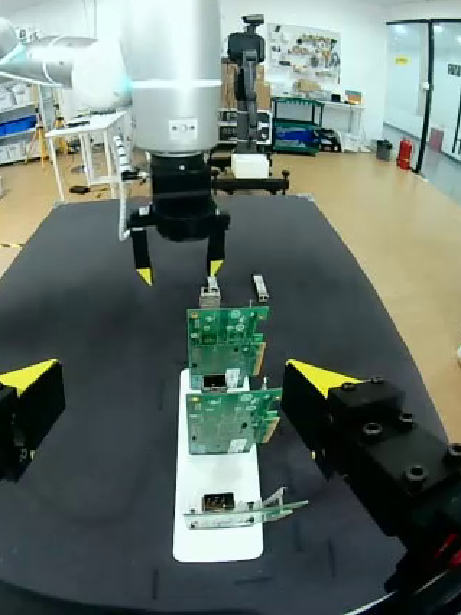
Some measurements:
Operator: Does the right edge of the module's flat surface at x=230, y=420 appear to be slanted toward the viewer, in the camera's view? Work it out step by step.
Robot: Normal (right, down, forward): x=0.10, y=0.70, z=-0.70
Result: No.
